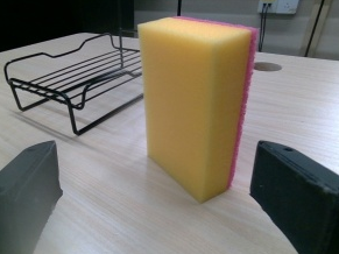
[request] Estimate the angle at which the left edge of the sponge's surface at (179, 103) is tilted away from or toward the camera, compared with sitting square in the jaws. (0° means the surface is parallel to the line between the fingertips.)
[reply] 60° away.
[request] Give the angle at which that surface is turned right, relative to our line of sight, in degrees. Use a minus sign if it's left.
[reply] -54
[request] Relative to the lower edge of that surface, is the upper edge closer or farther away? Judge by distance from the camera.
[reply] Closer.
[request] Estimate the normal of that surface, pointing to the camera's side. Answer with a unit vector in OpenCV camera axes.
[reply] x=-0.80, y=0.32, z=-0.51
